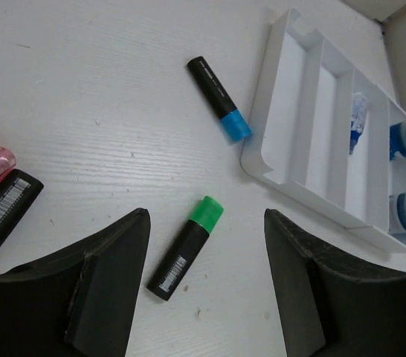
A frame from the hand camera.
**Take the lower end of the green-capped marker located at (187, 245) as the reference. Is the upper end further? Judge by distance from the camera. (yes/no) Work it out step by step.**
Ends: upper (215, 200); lower (156, 295)
Axis, lower to upper (right, down, forward): x=0.50, y=-0.75, z=0.44
Result: yes

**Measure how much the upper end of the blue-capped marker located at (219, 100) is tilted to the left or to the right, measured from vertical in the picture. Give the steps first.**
Ends: upper (193, 58); lower (243, 139)
Result: 32° left

